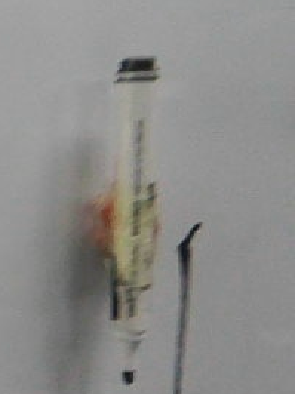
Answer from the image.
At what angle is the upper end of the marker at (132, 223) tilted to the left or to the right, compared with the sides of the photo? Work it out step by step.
Ends: upper (138, 57); lower (128, 384)
Result: right by 2°

